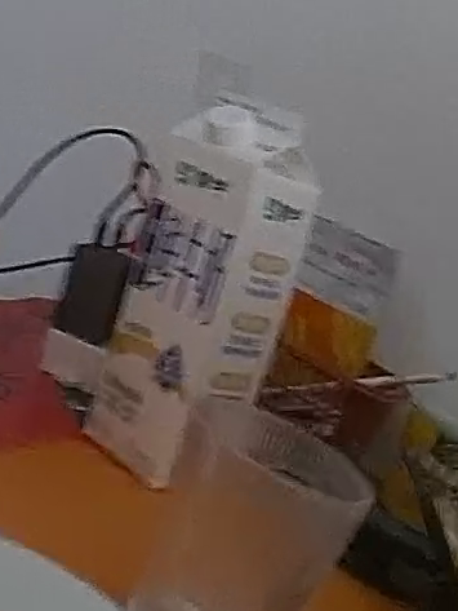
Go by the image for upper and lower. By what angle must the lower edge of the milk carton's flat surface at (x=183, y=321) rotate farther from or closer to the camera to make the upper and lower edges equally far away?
Turn it farther from the camera by 4 deg.
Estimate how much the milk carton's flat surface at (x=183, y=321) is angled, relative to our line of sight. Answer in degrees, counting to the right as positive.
-38
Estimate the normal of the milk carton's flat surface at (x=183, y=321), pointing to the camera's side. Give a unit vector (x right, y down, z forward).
(-0.58, -0.07, -0.81)
